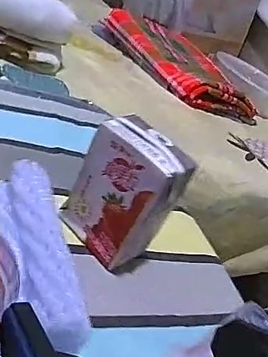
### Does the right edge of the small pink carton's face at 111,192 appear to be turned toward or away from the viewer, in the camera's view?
Toward.

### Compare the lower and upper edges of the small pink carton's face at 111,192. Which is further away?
Lower.

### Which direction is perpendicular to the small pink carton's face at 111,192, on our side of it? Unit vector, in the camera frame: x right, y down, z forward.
x=-0.57, y=0.17, z=-0.80

